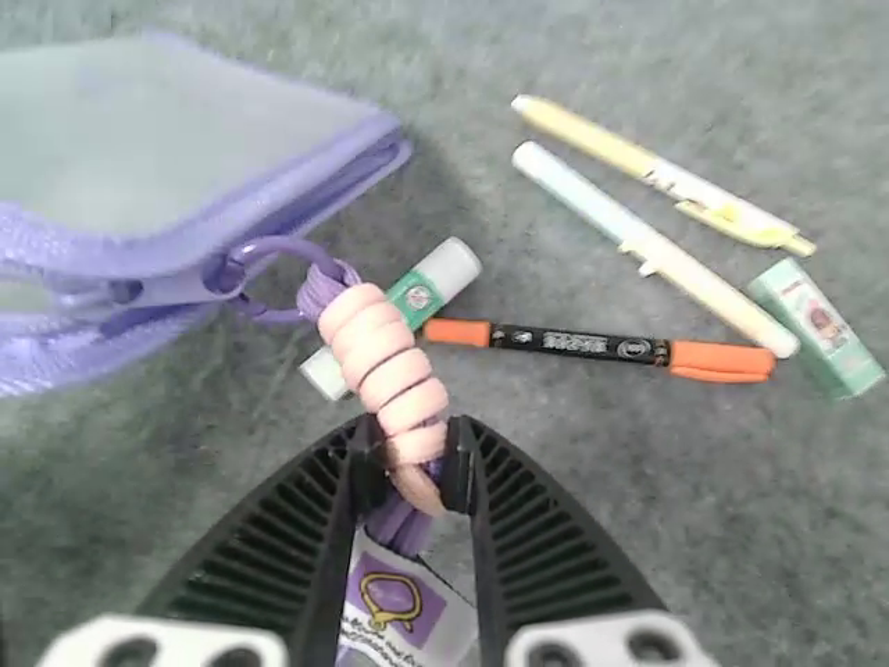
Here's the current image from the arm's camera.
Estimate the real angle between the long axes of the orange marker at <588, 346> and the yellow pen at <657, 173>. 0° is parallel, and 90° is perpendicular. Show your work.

Ends: right <774, 369>; left <424, 326>
Axis, left to right (right, down, forward): x=0.99, y=0.12, z=-0.05
Other ends: right <809, 257>; left <516, 95>
Other axis, left to right: x=0.81, y=0.54, z=-0.23
Result: 28 degrees

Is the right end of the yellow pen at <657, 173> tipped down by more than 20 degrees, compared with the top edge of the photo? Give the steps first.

Ends: right <809, 257>; left <516, 95>
Result: yep

